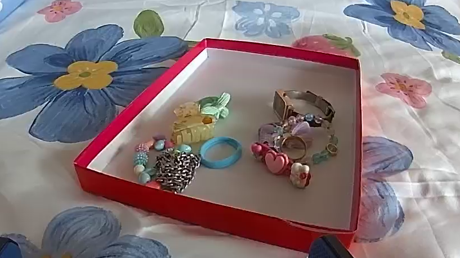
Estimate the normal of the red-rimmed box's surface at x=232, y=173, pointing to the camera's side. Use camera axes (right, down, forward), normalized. [0.01, -0.82, -0.58]
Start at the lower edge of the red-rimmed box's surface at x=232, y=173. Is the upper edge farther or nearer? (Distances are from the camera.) farther
